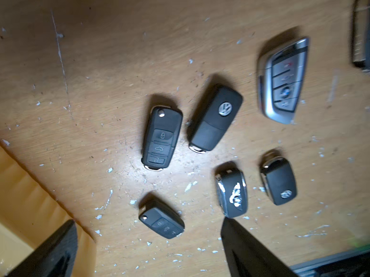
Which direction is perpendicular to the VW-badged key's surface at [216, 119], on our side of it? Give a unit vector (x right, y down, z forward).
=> x=0.28, y=0.42, z=-0.86
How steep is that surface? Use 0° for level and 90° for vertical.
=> 2 deg.
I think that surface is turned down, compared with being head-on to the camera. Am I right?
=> Yes.
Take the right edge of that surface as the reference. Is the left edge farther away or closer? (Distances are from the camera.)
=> Closer.
